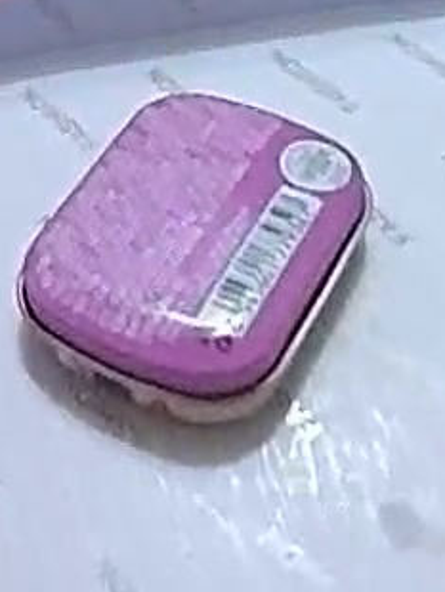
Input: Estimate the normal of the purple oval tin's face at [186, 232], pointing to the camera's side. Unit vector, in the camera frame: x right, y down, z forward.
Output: (-0.03, -0.58, -0.81)
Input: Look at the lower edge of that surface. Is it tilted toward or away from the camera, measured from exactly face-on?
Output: Toward.
